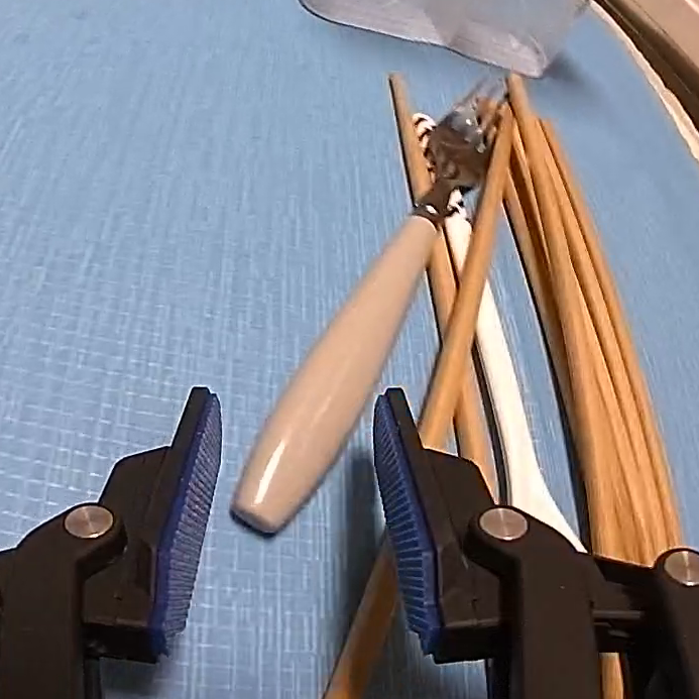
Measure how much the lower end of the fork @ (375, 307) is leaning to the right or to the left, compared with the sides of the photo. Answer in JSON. {"direction": "left", "degrees": 28}
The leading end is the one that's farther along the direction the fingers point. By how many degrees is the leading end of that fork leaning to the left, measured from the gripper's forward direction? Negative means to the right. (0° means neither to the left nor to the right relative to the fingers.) -28
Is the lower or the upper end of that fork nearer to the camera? The lower end
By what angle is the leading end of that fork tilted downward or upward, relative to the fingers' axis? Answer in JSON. {"direction": "up", "degrees": 25}
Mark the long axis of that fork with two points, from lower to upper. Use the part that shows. (251, 526) and (491, 83)
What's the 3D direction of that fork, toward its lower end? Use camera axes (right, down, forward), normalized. [-0.38, 0.69, -0.62]
